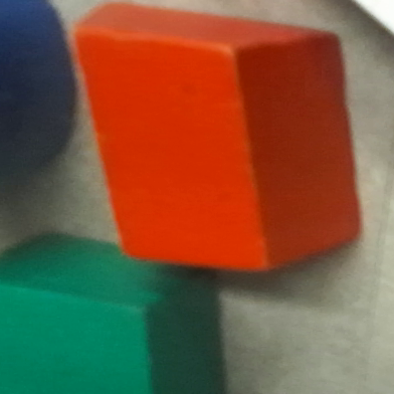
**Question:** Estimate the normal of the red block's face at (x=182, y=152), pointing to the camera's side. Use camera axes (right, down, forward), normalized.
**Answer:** (-0.38, 0.28, -0.88)

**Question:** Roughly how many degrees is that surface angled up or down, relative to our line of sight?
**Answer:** 16° down

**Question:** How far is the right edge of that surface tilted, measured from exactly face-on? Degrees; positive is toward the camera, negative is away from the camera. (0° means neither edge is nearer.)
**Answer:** 24

